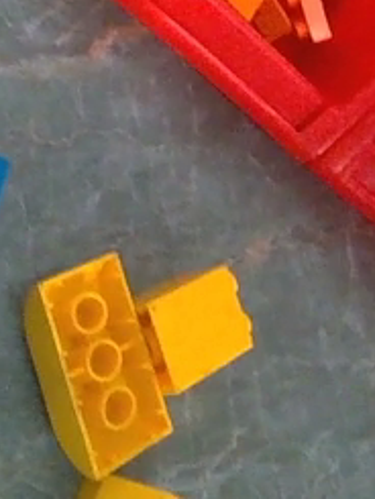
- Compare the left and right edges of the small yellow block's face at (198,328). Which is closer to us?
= Left
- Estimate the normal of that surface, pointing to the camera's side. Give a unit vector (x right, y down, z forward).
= [0.58, -0.14, -0.80]
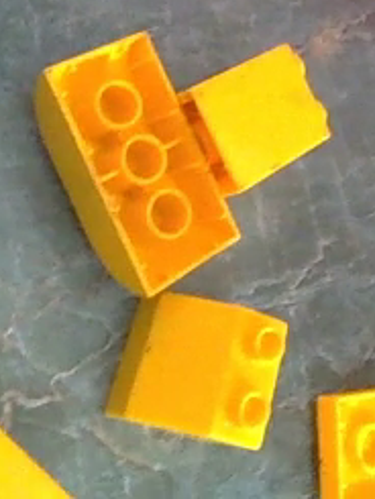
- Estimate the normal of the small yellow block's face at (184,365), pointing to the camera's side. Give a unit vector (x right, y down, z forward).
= [-0.32, -0.25, -0.91]
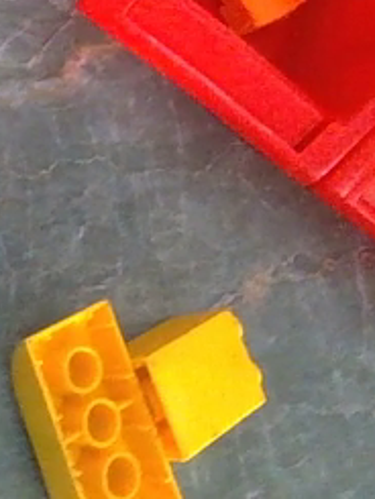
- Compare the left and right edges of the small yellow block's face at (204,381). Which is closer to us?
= Left
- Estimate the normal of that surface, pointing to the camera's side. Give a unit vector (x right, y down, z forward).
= [0.60, -0.15, -0.78]
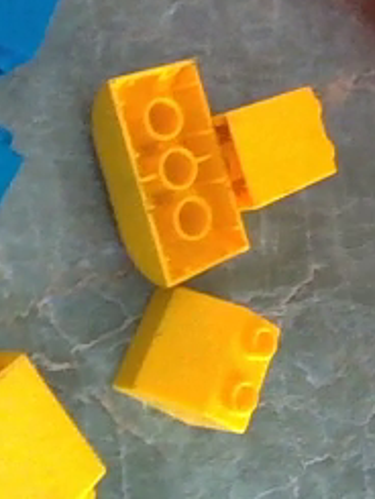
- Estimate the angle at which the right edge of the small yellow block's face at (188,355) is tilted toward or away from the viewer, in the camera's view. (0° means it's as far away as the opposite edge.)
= 14° toward
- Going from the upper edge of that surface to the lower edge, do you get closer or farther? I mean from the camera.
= Closer
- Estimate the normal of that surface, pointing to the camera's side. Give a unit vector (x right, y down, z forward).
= [-0.24, -0.33, -0.91]
